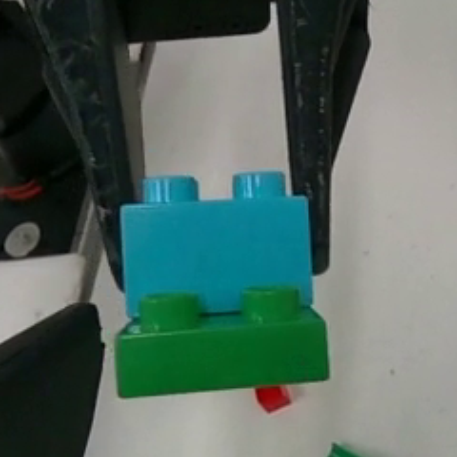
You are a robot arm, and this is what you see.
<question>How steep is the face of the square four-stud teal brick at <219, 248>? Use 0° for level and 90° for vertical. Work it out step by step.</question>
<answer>Normal (right, down, forward): x=0.00, y=-0.08, z=-1.00
Up: x=-0.34, y=-0.55, z=-0.76
Result: 37 degrees</answer>
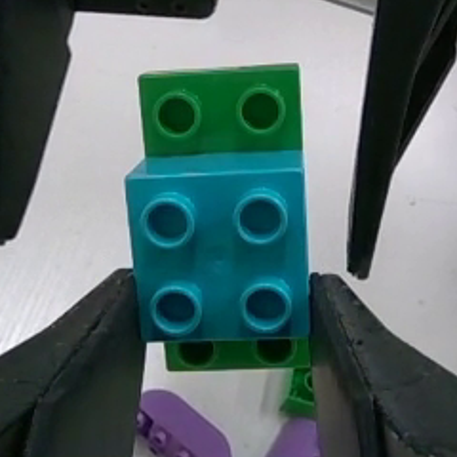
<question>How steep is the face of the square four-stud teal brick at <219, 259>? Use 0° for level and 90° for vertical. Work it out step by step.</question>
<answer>Normal (right, down, forward): x=-0.08, y=0.26, z=-0.96
Up: x=0.21, y=-0.57, z=-0.79
Result: 54 degrees</answer>
